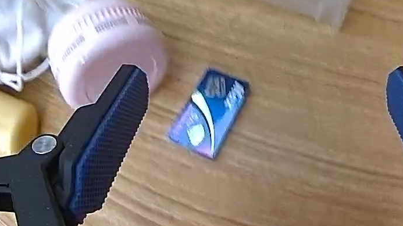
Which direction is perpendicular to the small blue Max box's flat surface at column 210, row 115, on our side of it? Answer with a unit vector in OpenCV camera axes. x=-0.17, y=-0.31, z=-0.94
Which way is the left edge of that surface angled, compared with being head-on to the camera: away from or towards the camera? Away
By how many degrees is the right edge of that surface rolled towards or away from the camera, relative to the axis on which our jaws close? Towards by 1°
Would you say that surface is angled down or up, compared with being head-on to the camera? Up
